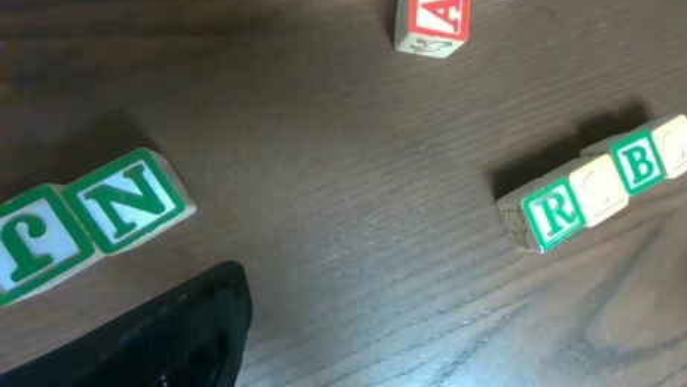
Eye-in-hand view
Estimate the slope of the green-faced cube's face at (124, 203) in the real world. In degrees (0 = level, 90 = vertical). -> 0°.
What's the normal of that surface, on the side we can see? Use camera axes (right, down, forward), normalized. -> [0.12, -0.02, -0.99]
